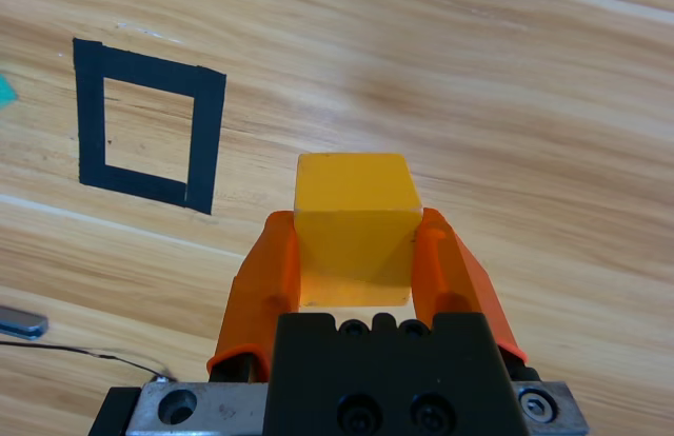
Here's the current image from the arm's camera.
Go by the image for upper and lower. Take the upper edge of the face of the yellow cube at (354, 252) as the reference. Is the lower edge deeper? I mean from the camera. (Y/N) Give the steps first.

Normal (right, down, forward): x=0.02, y=0.59, z=-0.81
Result: Y

